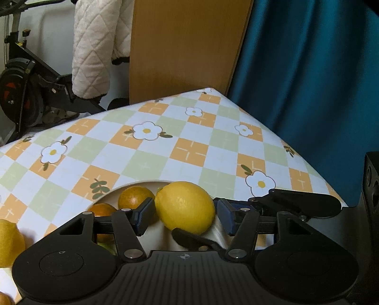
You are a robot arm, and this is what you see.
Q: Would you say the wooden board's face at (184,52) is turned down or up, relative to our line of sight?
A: Down.
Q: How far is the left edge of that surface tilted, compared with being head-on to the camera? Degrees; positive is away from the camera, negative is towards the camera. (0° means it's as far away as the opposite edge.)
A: -4
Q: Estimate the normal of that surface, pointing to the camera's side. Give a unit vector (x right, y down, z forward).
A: [0.09, 0.72, -0.69]
